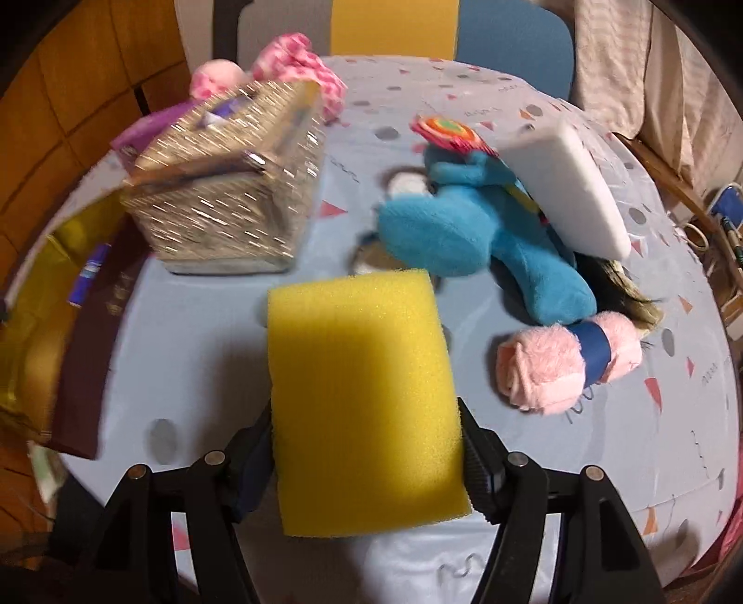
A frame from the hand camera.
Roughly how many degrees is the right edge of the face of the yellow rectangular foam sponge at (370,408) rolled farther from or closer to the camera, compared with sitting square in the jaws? Closer by 3 deg
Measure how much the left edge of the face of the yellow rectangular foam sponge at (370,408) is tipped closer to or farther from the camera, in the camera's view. Farther by 2 deg
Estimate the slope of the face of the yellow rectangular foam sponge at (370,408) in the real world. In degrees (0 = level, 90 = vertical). 9 deg
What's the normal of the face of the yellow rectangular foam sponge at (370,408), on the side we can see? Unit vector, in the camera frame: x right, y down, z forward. [-0.03, -0.41, -0.91]
